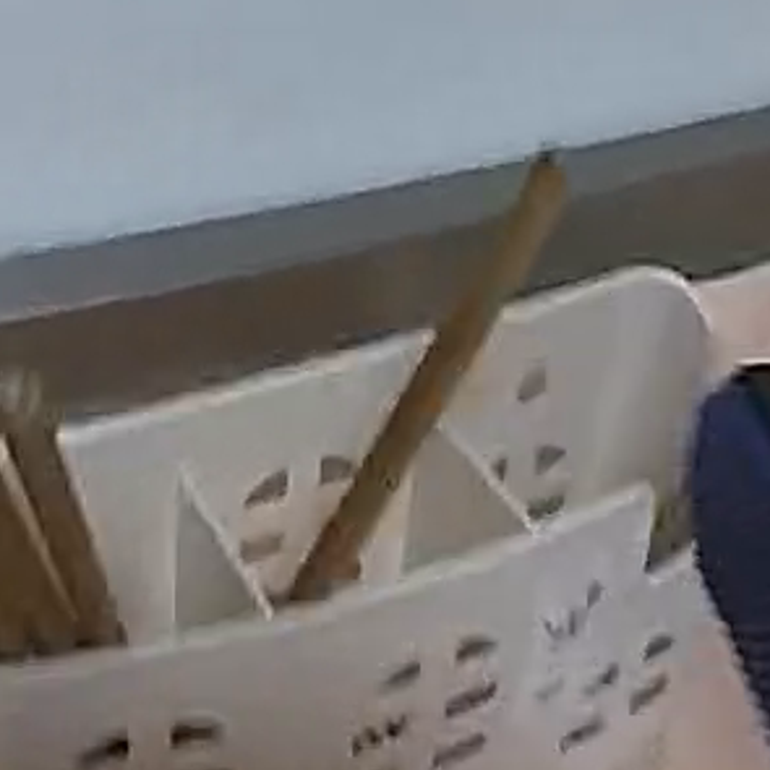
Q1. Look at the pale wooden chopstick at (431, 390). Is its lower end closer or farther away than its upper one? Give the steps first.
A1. Ends: lower (293, 615); upper (562, 160)
Axis, upper to lower (right, down, forward): x=-0.43, y=0.76, z=0.49
Result: farther away

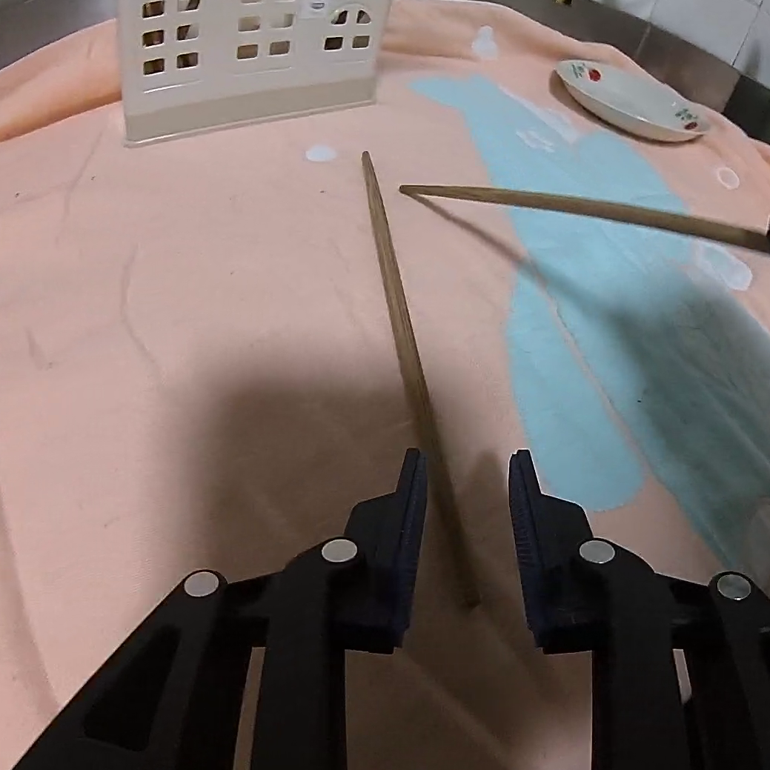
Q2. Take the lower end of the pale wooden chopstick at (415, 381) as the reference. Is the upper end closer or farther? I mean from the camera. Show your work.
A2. Ends: upper (365, 152); lower (475, 606)
Axis, lower to upper (right, down, forward): x=-0.16, y=-0.83, z=0.53
Result: farther

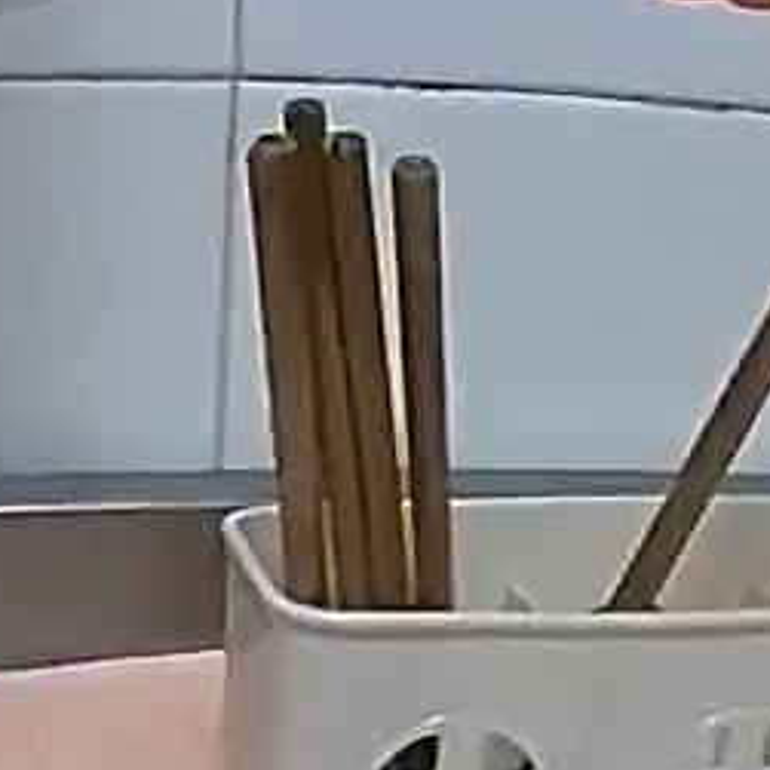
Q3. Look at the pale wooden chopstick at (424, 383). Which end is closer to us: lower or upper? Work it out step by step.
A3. Ends: upper (412, 154); lower (434, 612)
Axis, lower to upper (right, down, forward): x=-0.05, y=-0.79, z=-0.61
Result: the upper end

